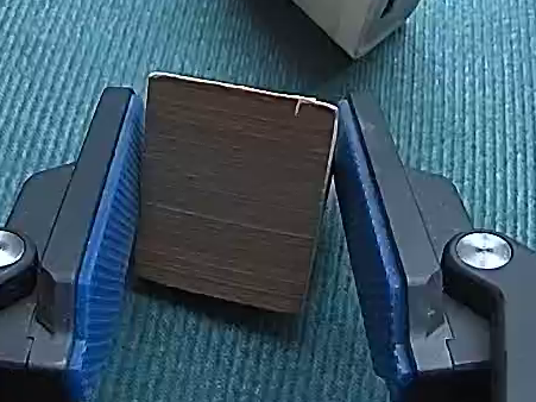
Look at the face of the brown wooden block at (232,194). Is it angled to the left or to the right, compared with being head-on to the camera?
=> left
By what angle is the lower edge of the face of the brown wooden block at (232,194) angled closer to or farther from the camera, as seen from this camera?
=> 25° farther
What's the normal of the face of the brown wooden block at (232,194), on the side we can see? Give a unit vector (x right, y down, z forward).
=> x=-0.19, y=0.43, z=-0.88
